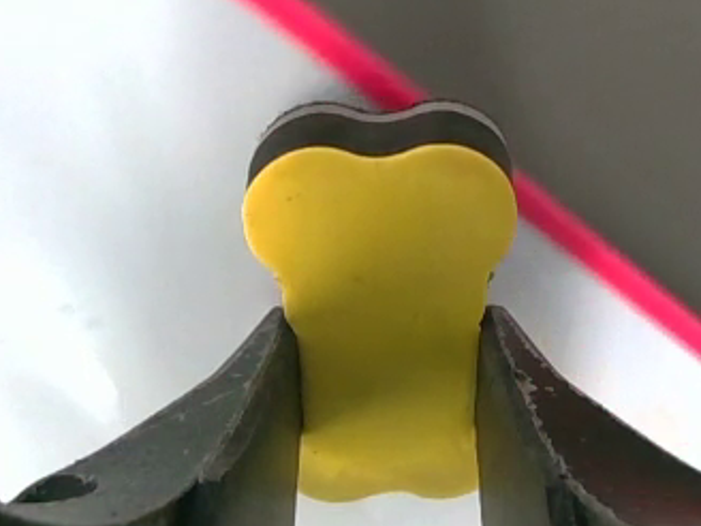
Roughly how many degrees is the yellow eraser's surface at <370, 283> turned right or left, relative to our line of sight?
Right by 2°.
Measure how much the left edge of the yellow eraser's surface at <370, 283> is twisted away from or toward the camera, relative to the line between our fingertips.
Toward the camera by 4°.
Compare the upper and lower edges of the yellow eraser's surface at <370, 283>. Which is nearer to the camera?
The upper edge.
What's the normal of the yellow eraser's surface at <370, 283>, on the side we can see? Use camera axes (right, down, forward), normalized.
x=0.01, y=0.52, z=-0.85
